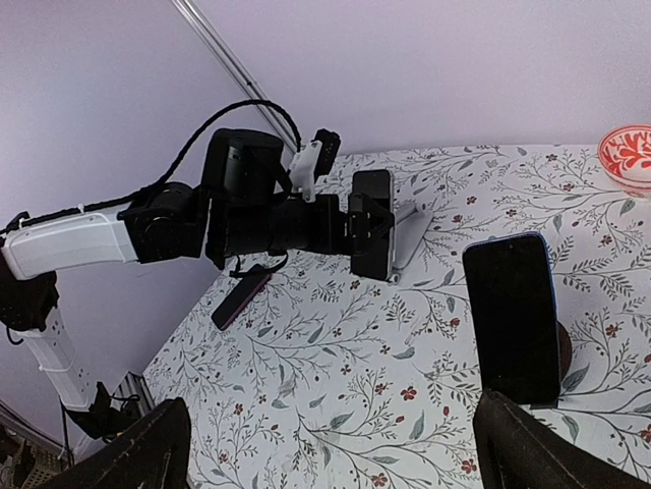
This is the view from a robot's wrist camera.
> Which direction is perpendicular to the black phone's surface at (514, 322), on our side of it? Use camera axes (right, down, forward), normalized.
x=-0.60, y=0.13, z=-0.79
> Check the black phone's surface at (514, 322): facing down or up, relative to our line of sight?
down
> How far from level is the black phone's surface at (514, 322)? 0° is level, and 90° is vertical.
49°
